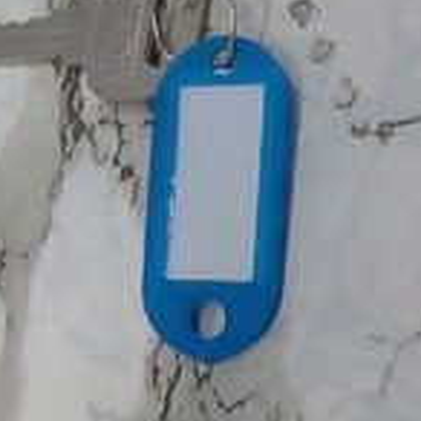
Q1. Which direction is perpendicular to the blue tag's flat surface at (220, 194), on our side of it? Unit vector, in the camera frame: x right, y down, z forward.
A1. x=-0.43, y=-0.23, z=-0.87

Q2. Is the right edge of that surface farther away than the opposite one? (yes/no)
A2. No.

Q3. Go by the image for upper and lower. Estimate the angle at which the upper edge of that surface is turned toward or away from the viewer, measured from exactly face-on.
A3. 16 degrees away from the viewer.

